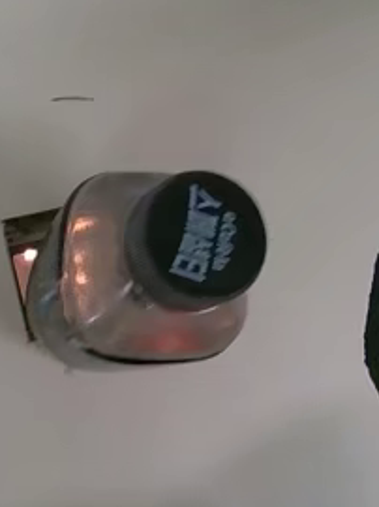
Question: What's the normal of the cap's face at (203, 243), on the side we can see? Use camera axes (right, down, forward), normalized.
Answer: x=0.33, y=-0.18, z=-0.93

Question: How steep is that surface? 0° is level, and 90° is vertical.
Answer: 0 degrees.

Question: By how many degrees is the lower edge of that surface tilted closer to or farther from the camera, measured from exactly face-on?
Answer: Closer by 12 degrees.

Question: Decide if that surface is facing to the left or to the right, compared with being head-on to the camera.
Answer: Right.

